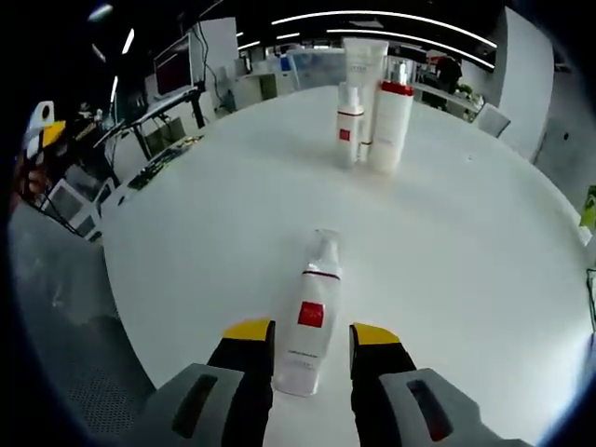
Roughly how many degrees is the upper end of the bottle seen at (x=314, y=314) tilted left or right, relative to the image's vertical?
14° right

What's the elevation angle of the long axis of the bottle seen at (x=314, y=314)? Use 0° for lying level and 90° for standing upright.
2°

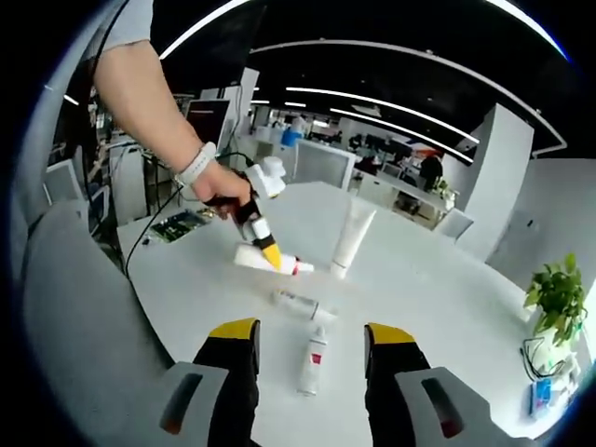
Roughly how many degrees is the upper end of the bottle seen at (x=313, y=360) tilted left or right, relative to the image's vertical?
12° right

